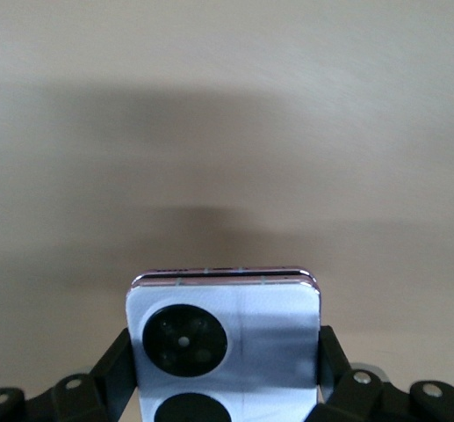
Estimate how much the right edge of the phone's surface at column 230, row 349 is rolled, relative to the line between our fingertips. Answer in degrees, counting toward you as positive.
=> -2
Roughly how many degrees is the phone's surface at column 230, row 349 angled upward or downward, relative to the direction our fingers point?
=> 7 degrees down.
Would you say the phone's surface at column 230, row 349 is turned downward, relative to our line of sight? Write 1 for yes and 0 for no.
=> 1
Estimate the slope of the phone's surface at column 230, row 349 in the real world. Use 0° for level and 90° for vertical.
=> 4 degrees.
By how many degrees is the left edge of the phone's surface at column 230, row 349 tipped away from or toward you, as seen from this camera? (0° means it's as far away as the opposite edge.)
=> 0 degrees.
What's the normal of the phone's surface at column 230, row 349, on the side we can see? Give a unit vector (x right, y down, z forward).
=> (-0.02, 0.22, -0.97)
